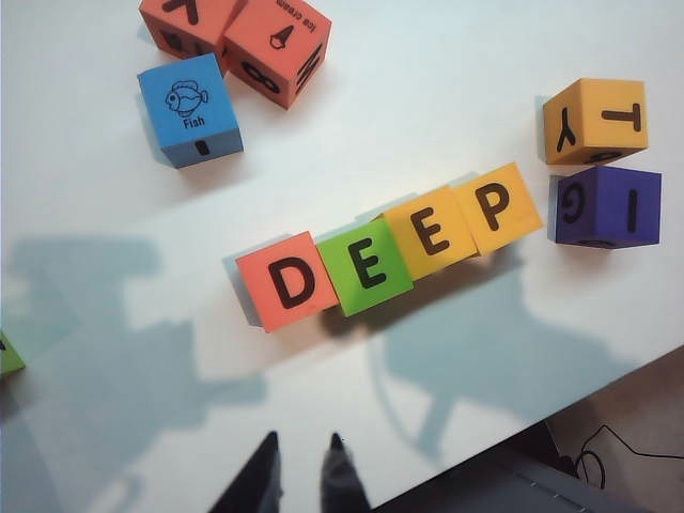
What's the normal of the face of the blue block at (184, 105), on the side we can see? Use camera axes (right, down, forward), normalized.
x=0.14, y=-0.05, z=-0.99
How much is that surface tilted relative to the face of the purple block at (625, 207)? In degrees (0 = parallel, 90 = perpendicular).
1 degree
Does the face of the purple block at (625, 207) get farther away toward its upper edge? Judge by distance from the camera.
yes
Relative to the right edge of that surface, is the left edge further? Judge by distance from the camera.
no
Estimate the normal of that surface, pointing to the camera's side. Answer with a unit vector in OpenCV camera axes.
x=0.13, y=-0.07, z=-0.99
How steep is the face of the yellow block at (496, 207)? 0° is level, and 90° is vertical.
1 degree
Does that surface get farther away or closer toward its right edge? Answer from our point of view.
farther away
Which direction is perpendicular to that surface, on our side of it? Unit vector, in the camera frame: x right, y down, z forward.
x=0.12, y=-0.08, z=-0.99
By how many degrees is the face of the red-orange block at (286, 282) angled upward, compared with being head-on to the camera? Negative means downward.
1
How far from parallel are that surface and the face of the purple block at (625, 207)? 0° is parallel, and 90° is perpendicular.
1 degree
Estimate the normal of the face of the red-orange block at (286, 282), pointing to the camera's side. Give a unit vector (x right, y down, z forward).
x=0.12, y=-0.06, z=-0.99
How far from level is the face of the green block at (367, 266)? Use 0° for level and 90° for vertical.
1 degree
